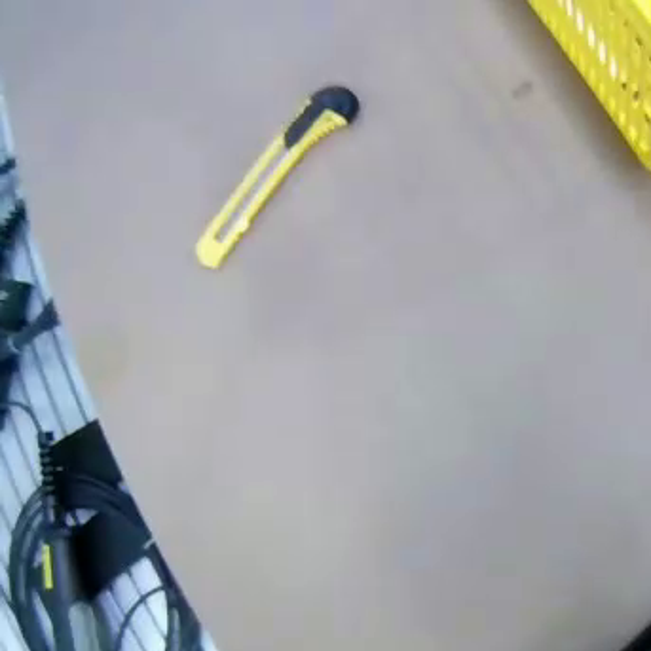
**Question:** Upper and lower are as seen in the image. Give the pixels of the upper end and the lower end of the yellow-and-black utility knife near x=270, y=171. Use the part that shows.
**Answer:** x=345, y=85 and x=201, y=262

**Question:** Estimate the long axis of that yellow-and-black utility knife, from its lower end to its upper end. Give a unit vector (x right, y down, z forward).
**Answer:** [0.60, -0.79, -0.09]

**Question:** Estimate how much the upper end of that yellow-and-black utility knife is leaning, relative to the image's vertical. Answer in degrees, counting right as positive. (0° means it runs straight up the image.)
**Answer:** 39

